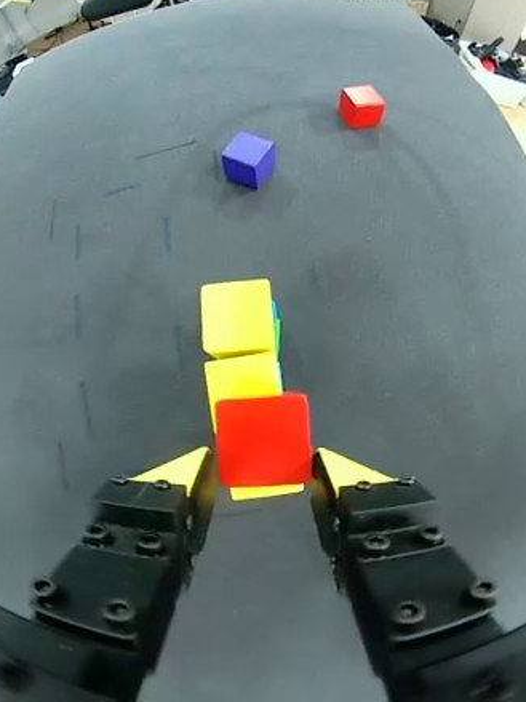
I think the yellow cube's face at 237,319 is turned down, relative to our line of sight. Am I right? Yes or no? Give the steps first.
Normal (right, down, forward): x=-0.06, y=-0.12, z=-0.99
Result: No
